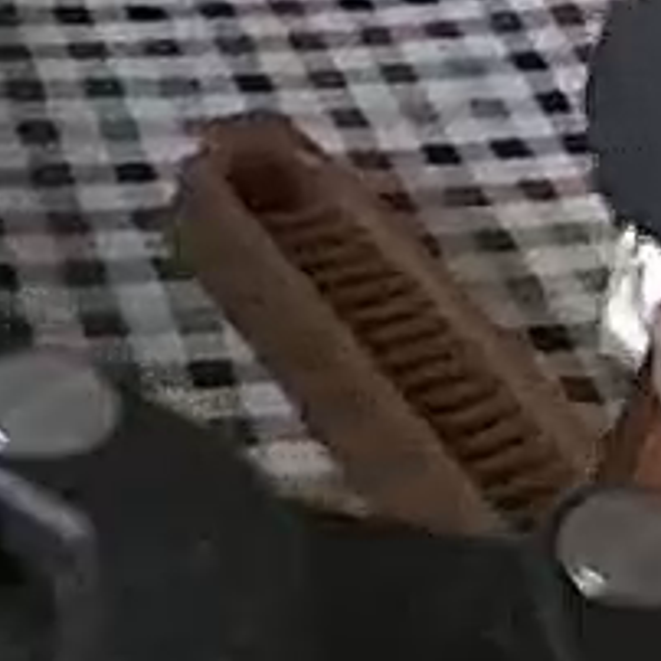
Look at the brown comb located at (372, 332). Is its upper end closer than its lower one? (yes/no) no
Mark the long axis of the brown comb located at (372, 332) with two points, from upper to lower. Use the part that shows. (203, 140) and (537, 525)
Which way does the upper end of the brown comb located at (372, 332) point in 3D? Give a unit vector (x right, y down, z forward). [-0.55, -0.63, 0.56]
